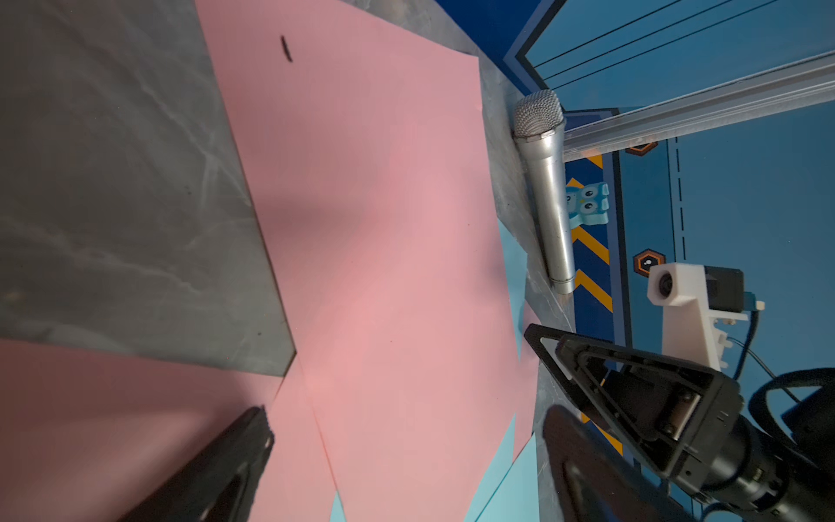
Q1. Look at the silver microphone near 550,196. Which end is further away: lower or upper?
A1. Lower.

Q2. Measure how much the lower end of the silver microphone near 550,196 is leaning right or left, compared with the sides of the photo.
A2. 8° right.

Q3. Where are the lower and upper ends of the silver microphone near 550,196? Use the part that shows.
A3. 564,294 and 534,93

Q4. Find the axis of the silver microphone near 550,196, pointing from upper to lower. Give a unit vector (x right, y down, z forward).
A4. x=0.36, y=0.78, z=0.51

